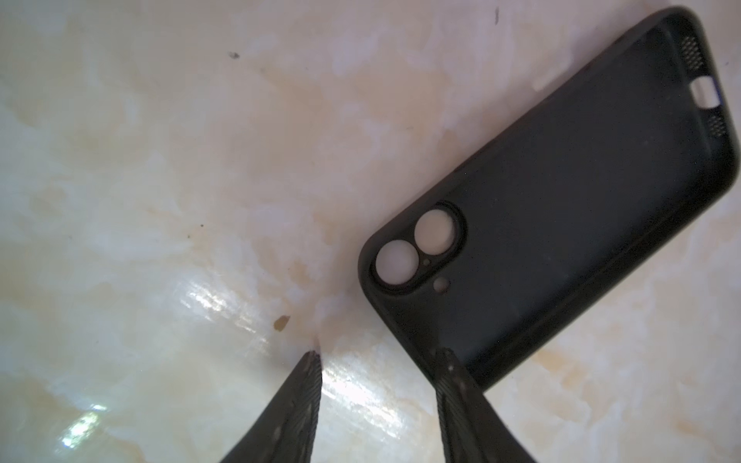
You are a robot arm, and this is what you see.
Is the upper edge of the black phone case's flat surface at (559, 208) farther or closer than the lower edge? Closer.
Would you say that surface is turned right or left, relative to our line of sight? Right.
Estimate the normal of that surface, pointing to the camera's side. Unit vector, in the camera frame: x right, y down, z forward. x=0.12, y=0.21, z=-0.97
